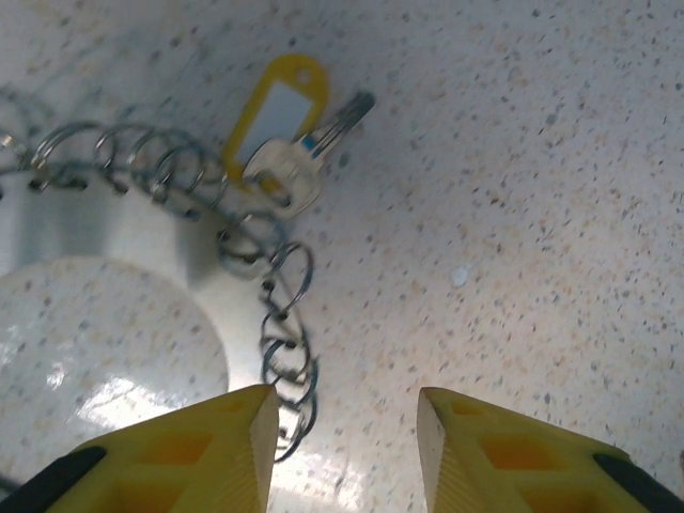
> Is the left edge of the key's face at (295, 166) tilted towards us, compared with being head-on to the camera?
yes
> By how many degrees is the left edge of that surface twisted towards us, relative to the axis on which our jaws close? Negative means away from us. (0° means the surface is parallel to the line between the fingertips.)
15
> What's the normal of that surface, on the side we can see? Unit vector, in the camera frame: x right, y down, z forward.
(0.25, 0.16, -0.96)
